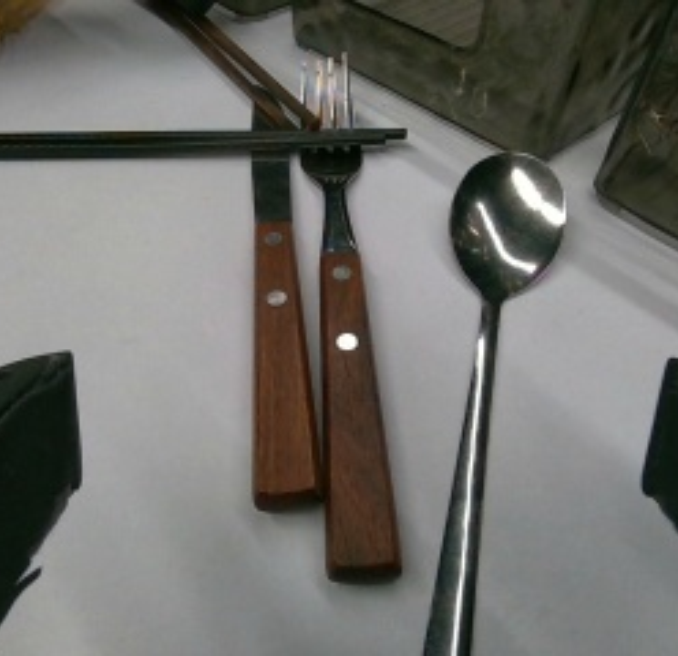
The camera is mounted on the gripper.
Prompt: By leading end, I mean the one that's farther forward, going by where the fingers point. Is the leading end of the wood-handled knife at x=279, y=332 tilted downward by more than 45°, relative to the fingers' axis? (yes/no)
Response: No.

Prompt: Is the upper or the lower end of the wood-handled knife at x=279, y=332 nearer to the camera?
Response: Lower.

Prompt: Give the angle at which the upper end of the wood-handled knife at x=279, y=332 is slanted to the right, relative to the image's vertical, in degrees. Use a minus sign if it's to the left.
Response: -3

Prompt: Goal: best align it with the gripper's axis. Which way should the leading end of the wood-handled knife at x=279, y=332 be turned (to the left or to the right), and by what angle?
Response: Turn it 4° right.

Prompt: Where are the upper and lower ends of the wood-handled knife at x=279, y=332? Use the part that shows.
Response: x=271, y=156 and x=287, y=509

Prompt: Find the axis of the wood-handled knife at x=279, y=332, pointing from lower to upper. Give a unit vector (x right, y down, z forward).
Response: (-0.10, -0.75, 0.65)

